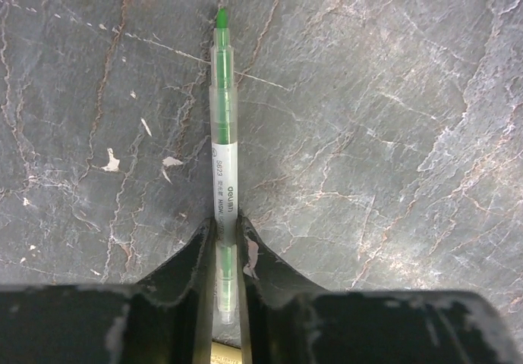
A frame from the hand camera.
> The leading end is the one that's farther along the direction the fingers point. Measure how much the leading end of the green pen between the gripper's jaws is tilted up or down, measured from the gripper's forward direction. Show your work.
Ends: upper 221,8; lower 227,323
Axis, lower to upper (right, down, forward): (0.03, -0.90, -0.44)
Fingers: (-0.07, -0.77, 0.63)
Result: 66° up
